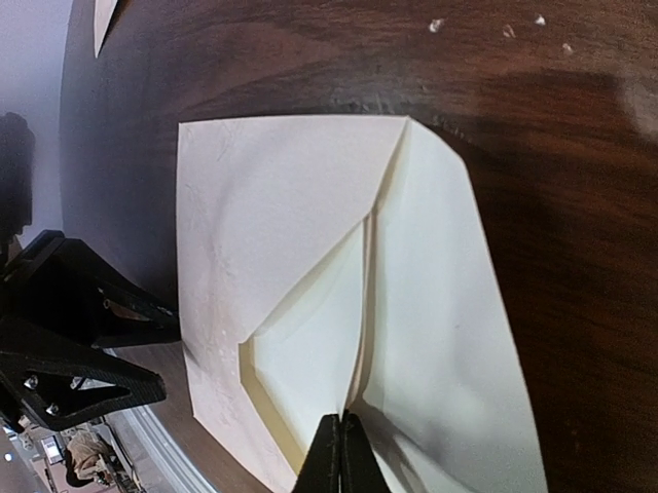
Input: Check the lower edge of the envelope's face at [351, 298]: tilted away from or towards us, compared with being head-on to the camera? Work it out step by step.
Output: Normal (right, down, forward): x=-0.66, y=0.16, z=-0.73
Result: Away from us.
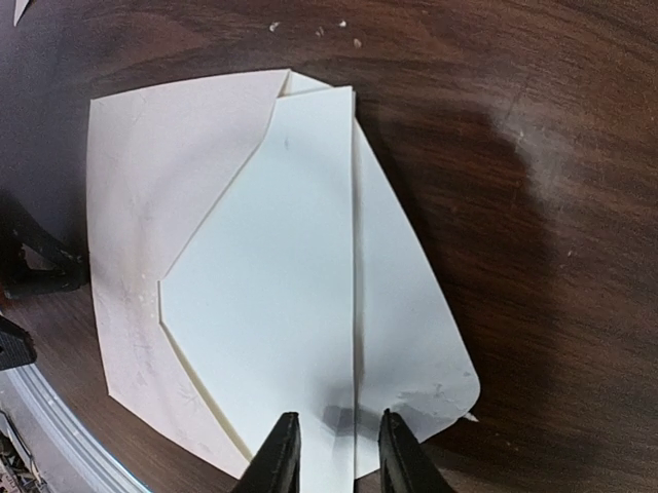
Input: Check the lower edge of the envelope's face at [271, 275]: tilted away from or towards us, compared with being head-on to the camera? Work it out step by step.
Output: Normal (right, down, forward): x=-0.42, y=0.17, z=-0.89
Result: Away from us.
